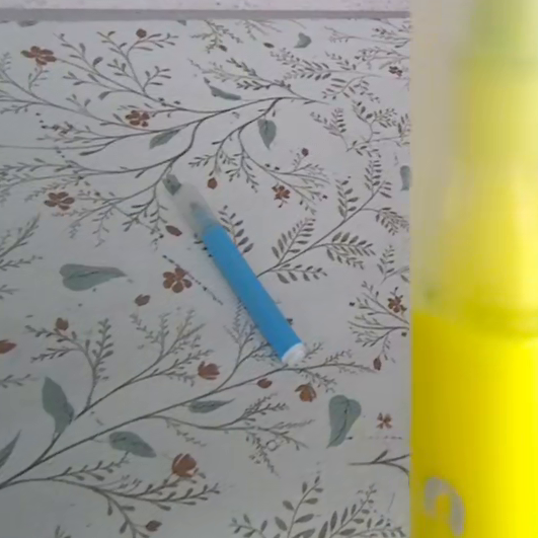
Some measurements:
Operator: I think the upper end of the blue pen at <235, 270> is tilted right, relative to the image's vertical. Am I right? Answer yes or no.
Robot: No.
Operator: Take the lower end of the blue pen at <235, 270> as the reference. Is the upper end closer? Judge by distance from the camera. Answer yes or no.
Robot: No.
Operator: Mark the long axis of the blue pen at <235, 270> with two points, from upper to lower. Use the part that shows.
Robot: <169, 174> and <298, 361>
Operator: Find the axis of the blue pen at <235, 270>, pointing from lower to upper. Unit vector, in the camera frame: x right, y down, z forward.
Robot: x=-0.51, y=-0.71, z=0.49
